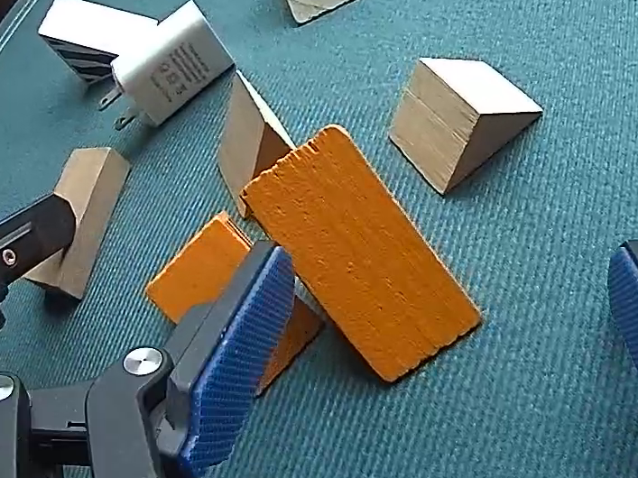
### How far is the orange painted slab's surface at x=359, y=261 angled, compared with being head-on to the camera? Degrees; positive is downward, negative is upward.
10

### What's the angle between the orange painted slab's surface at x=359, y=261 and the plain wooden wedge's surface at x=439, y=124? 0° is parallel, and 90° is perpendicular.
58 degrees.

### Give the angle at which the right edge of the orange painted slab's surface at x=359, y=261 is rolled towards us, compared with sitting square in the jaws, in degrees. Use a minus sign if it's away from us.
-14

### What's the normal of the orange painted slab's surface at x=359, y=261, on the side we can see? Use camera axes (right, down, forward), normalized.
(0.00, 0.13, -0.99)

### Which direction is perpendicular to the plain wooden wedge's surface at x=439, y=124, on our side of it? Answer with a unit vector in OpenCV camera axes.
(-0.85, 0.14, -0.51)

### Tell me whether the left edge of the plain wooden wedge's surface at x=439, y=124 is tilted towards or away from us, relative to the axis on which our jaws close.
Away from us.

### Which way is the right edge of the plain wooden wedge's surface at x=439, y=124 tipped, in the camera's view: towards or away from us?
Towards us.

